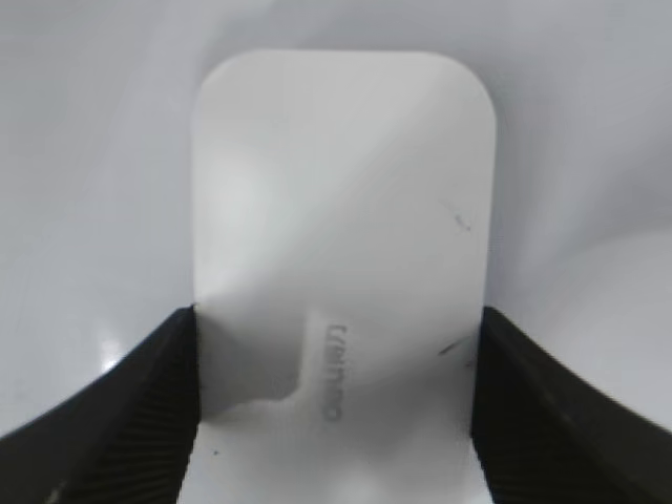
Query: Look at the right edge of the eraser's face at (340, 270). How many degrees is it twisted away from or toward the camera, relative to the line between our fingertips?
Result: 5 degrees toward
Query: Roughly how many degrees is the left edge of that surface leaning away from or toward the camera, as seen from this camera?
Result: 3 degrees away
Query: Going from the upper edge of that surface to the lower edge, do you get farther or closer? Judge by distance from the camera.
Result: farther
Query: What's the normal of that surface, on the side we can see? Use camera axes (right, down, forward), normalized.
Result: x=-0.06, y=0.18, z=-0.98
